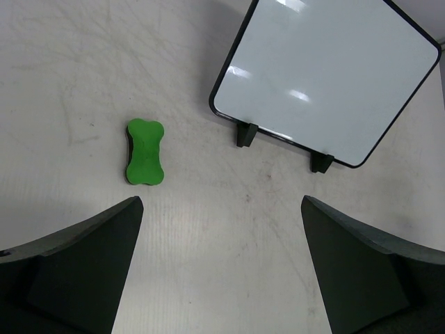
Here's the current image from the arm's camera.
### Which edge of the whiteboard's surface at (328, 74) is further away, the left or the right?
Right

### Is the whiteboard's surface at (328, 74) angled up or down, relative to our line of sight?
Down

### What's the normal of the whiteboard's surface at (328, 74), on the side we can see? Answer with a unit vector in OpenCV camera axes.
(0.32, 0.50, -0.81)

